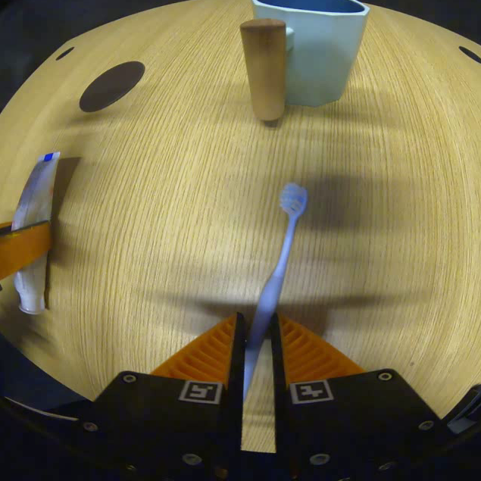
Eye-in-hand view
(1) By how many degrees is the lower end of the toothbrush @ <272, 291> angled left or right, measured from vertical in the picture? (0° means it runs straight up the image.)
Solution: Left by 17 degrees.
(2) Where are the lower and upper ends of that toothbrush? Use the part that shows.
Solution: <237, 394> and <301, 184>
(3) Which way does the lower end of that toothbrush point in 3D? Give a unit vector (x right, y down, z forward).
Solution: (-0.27, 0.95, -0.17)
